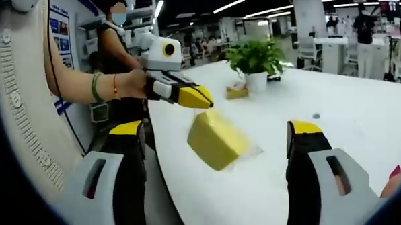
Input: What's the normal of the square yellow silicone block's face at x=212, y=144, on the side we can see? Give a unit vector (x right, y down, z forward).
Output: [-0.71, 0.21, -0.67]
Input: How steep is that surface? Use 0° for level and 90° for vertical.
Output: 74°
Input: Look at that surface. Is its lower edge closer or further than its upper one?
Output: further
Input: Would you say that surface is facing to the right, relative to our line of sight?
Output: no
